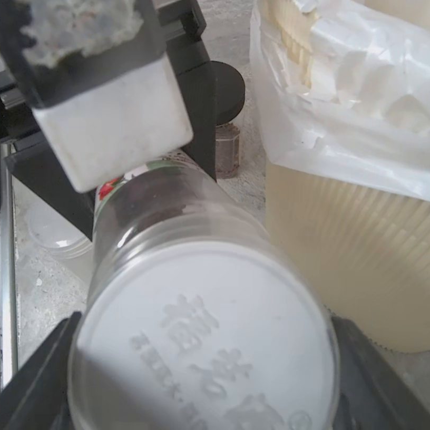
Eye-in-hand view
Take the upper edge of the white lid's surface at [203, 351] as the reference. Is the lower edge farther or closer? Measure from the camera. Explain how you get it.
Normal (right, down, forward): [0.10, 0.18, -0.98]
Result: farther
